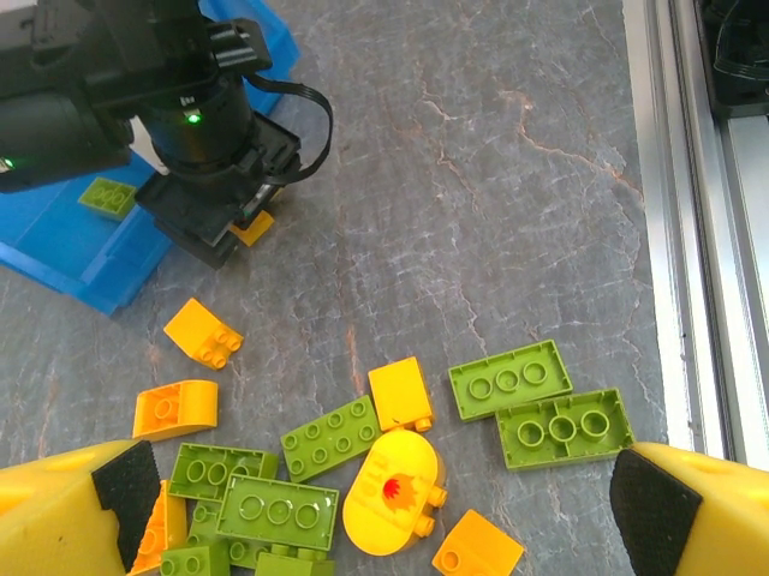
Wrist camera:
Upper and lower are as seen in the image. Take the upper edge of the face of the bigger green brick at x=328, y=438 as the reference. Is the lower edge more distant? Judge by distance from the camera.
no
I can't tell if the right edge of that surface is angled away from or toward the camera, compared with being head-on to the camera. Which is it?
toward the camera
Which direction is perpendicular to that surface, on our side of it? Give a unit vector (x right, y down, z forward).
x=-0.29, y=-0.45, z=-0.85
